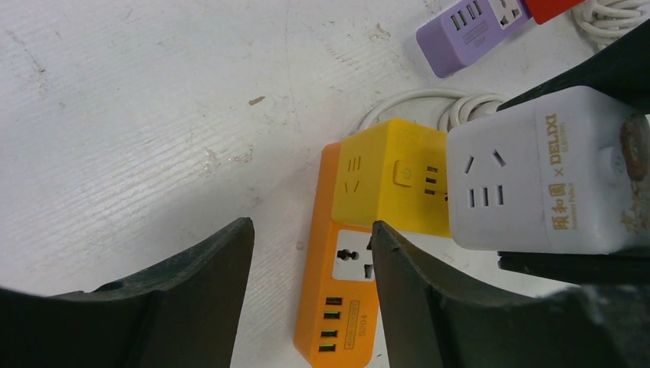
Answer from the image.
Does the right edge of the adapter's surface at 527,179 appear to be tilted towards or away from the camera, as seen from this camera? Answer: Towards.
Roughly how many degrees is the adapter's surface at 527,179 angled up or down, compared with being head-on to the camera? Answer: 5 deg up.
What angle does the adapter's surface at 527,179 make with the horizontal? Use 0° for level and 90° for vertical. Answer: 84 deg.
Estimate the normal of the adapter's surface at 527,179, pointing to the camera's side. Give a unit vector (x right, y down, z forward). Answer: x=-0.87, y=-0.07, z=-0.49
